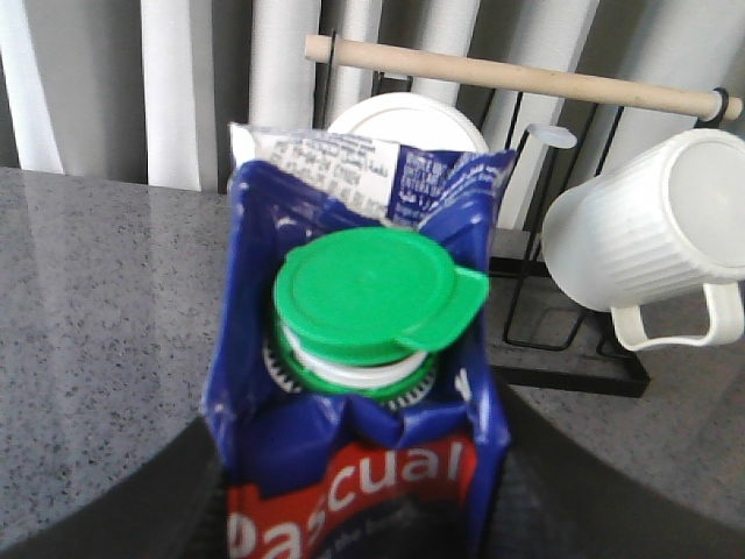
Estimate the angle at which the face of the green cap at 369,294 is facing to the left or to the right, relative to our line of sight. 1° to the right
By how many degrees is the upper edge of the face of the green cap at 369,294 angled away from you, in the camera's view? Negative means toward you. 41
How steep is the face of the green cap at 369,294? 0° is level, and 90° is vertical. 14°
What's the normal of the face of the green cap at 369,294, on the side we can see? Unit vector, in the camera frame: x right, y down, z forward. (0.01, -0.68, -0.73)
